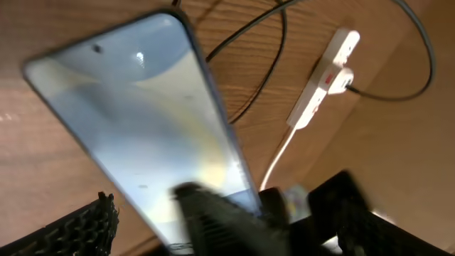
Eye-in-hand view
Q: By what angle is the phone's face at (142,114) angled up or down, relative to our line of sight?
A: down by 29°
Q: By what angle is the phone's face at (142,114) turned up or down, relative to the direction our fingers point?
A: down by 5°
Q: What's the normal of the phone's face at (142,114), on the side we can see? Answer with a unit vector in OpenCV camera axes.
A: [0.03, 0.52, -0.86]
